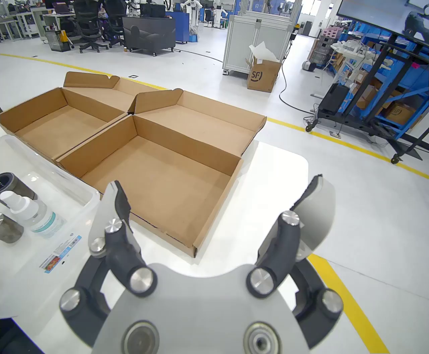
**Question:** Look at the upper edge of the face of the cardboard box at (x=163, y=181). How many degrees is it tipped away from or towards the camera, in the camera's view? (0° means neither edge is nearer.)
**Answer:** Away by 34°

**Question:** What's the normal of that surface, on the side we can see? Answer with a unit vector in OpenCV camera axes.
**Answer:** [0.08, -0.58, -0.81]

